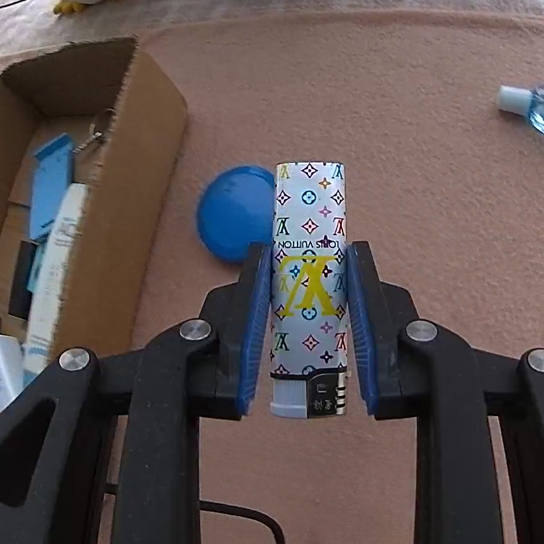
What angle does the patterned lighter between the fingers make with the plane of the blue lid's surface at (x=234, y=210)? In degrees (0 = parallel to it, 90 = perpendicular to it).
6 deg.
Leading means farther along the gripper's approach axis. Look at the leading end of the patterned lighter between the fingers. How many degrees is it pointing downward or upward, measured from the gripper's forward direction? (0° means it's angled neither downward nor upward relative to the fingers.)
52 deg upward.
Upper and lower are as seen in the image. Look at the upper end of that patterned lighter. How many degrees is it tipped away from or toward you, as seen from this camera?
3 deg away from me.
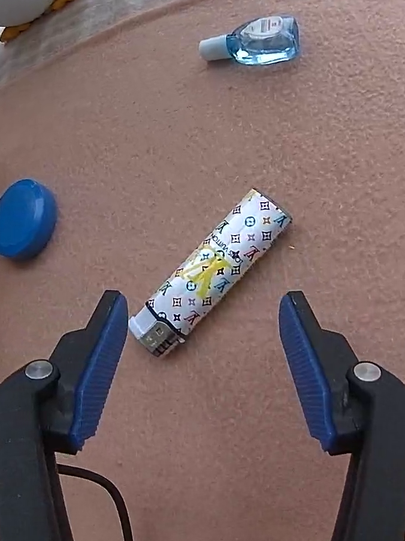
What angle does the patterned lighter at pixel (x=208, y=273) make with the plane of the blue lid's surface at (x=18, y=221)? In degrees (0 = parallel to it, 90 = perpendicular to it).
1 deg.
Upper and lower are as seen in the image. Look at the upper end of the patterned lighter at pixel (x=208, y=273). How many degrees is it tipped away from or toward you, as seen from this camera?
7 deg toward me.
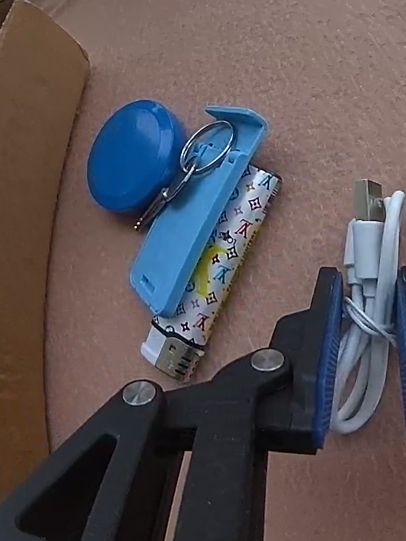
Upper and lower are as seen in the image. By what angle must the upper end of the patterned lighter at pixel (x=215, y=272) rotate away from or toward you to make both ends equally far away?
Turn it 8 deg away from me.
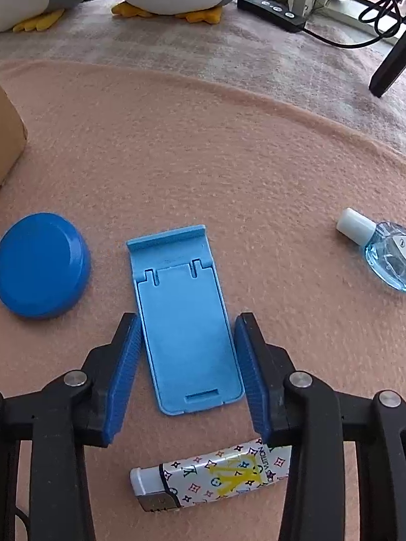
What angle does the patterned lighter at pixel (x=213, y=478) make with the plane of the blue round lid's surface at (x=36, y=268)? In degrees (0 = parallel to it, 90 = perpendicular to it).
1 deg.
